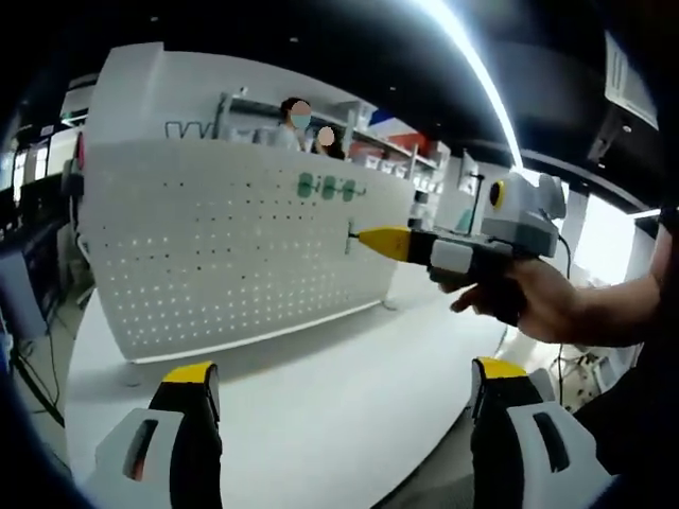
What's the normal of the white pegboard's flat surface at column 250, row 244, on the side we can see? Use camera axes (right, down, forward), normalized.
x=0.62, y=0.36, z=-0.69
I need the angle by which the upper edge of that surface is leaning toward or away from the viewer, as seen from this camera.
20 degrees toward the viewer
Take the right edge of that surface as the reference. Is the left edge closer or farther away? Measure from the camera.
closer
